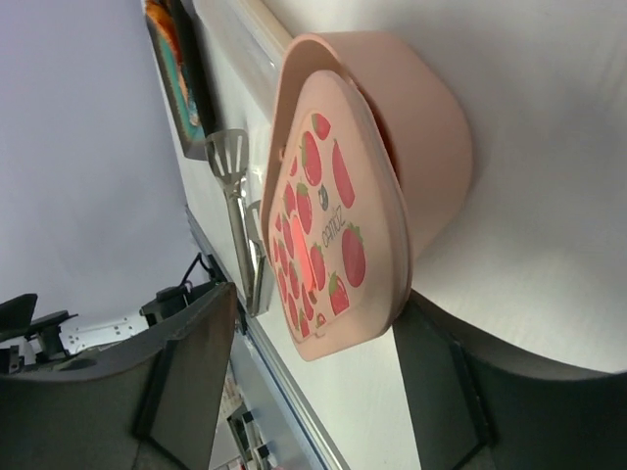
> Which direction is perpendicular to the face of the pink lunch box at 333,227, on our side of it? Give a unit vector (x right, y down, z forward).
(-0.93, 0.18, -0.33)
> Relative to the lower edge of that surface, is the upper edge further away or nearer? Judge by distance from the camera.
Nearer
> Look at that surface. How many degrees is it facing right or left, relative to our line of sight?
67° left
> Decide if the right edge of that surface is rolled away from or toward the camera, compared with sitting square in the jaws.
Toward the camera
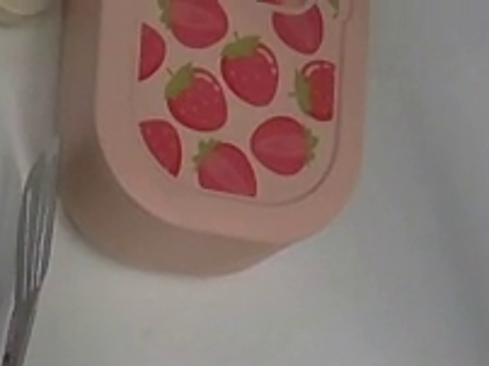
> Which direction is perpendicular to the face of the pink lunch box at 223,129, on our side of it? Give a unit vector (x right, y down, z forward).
(0.47, -0.36, -0.81)
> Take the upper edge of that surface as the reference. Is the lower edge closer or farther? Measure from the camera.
Closer
